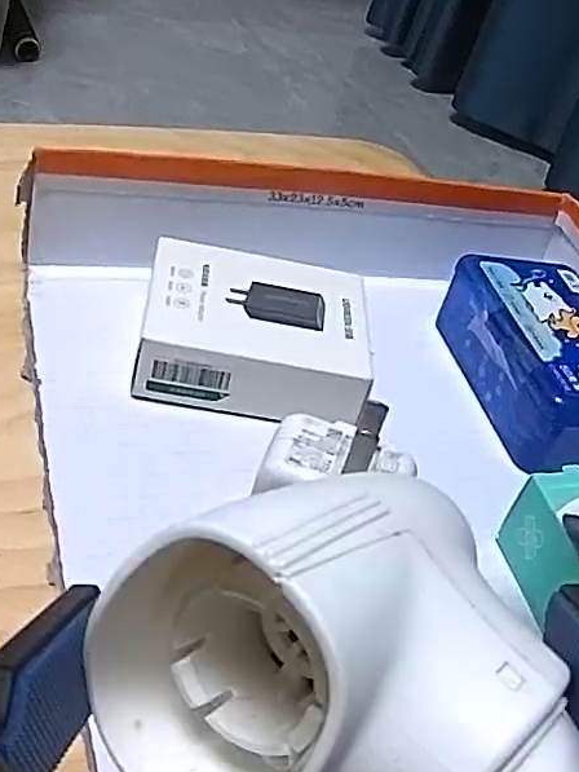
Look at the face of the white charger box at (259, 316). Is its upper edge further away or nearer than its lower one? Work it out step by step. Normal (right, down, forward): x=0.23, y=-0.70, z=-0.67
Result: further away
